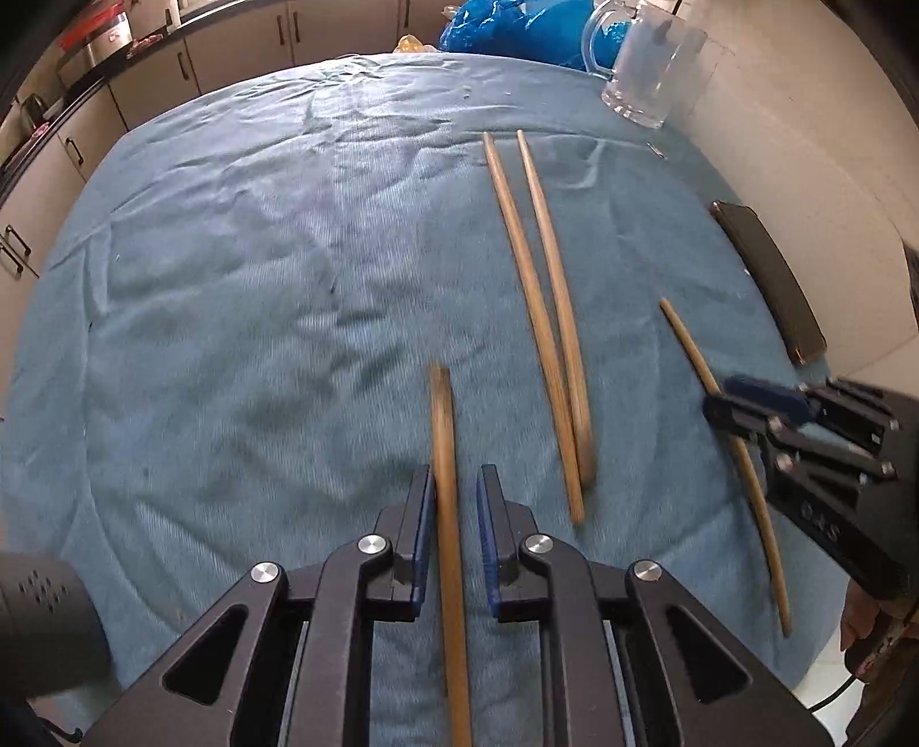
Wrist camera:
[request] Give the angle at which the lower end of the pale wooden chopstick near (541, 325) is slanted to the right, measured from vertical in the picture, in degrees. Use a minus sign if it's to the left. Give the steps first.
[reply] Ends: lower (578, 523); upper (482, 133)
Result: 14
